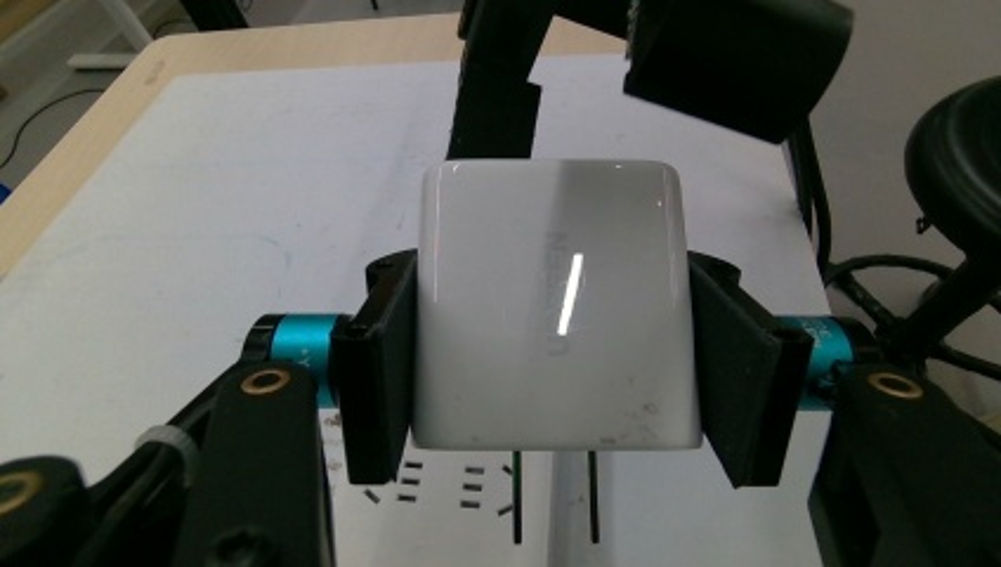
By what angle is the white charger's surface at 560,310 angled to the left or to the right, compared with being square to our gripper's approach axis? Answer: to the left by 1 deg
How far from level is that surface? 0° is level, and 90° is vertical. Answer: 25 deg
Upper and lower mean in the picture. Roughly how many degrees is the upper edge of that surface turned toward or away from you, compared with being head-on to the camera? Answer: away from me by 9 deg
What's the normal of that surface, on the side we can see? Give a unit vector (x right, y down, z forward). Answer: [-0.01, -0.20, -0.98]
